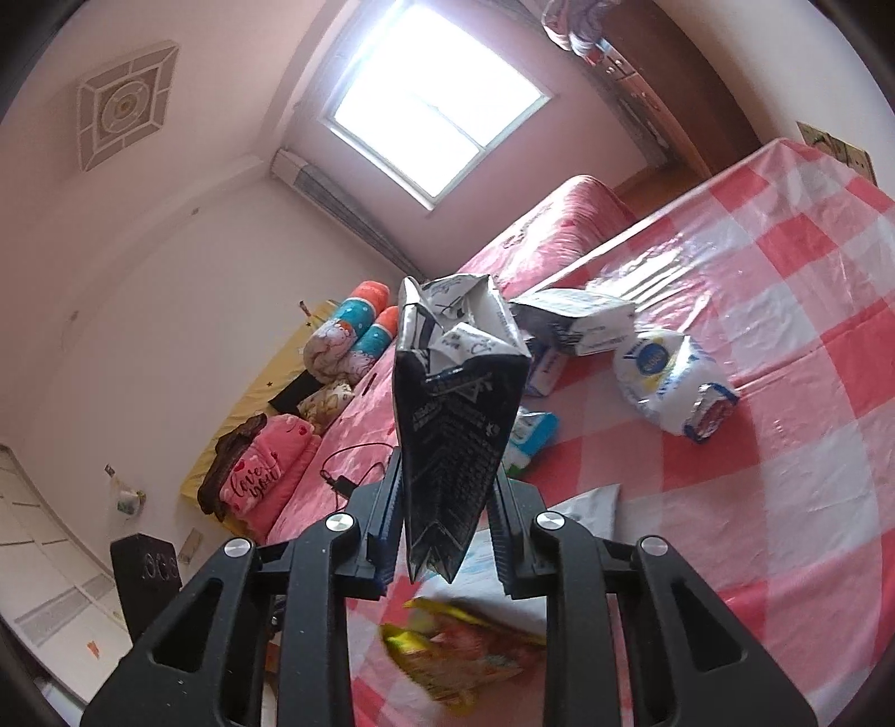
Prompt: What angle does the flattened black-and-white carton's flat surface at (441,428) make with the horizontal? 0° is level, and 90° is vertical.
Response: 88°.

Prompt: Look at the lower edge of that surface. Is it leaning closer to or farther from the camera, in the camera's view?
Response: Farther.

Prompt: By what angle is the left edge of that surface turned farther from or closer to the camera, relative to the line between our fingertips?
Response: 1° farther.

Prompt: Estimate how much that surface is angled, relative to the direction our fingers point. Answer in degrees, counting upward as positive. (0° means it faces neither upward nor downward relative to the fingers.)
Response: -17

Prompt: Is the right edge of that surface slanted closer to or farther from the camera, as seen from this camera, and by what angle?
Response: 3° closer.

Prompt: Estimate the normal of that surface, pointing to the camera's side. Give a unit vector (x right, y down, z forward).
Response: (-0.02, 0.50, -0.86)

